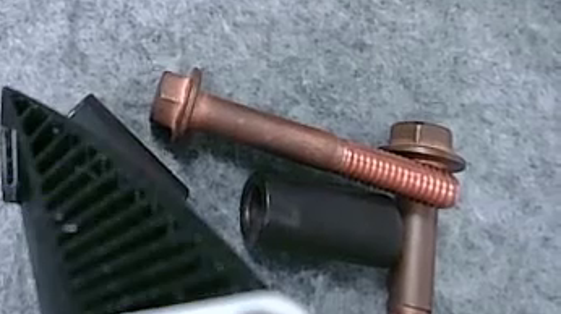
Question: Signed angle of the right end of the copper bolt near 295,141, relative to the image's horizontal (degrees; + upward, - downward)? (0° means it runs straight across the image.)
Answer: -18

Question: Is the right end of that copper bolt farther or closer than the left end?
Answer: farther

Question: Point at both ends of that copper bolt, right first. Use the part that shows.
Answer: 458,193 and 155,96

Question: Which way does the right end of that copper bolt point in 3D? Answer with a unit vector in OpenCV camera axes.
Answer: (0.93, 0.28, 0.26)

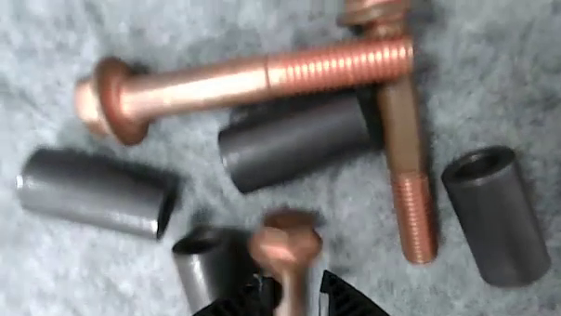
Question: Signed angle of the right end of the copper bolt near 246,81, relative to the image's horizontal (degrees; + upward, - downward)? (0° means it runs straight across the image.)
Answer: 10

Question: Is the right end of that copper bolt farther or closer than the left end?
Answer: closer

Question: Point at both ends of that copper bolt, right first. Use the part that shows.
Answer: 412,52 and 76,110

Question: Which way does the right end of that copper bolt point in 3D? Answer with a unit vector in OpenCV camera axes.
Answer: (0.97, -0.12, -0.21)

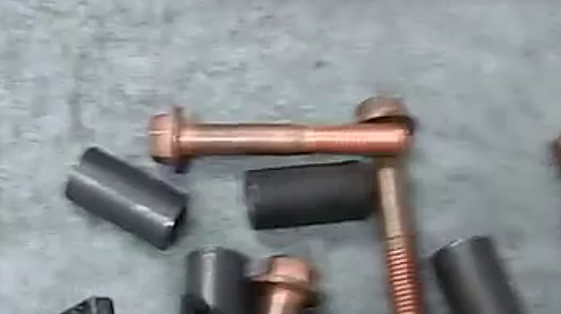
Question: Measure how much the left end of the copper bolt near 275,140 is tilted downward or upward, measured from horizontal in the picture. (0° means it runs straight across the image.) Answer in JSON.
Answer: {"direction": "none", "degrees": 0}

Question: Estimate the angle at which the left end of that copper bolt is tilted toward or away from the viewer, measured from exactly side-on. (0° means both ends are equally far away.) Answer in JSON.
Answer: {"direction": "away", "degrees": 1}

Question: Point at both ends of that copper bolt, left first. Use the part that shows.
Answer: 149,140 and 409,139

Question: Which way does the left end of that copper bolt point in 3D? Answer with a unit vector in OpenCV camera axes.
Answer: (-1.00, -0.01, 0.02)

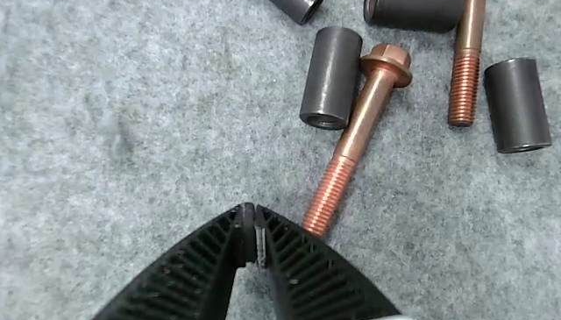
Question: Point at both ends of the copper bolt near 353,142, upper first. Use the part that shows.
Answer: 396,46 and 311,232

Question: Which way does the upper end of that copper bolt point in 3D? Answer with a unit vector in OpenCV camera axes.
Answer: (0.42, -0.91, 0.03)

